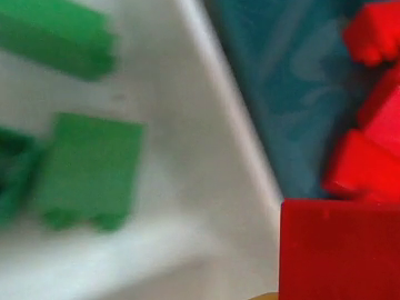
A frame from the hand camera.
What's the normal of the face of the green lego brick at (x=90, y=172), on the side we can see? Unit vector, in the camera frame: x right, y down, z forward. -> (0.21, -0.30, -0.93)
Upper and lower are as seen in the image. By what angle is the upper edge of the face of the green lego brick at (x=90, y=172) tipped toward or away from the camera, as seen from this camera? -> away by 15°
